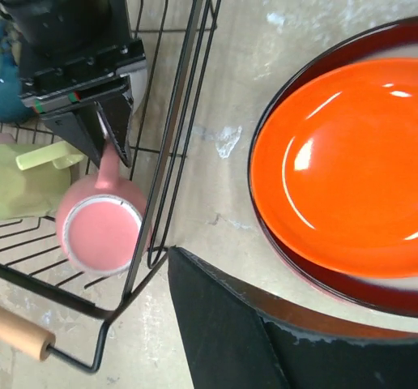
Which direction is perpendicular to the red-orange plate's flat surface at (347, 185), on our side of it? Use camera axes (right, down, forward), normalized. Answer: x=-0.17, y=0.00, z=-0.99
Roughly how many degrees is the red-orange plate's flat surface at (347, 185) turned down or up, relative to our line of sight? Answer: Up by 1 degree.
